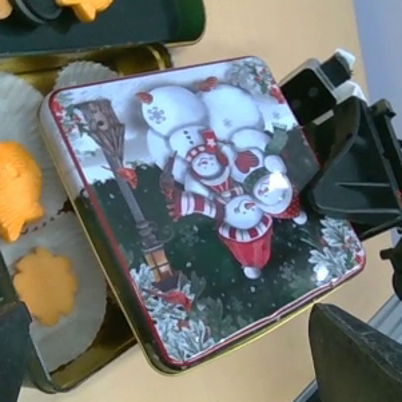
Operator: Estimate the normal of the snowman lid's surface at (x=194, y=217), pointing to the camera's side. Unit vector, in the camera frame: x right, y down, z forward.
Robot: [0.45, -0.35, -0.82]
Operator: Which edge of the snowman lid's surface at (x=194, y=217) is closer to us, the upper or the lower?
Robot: Lower.
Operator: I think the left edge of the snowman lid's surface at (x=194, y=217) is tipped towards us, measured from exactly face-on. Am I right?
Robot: Yes.
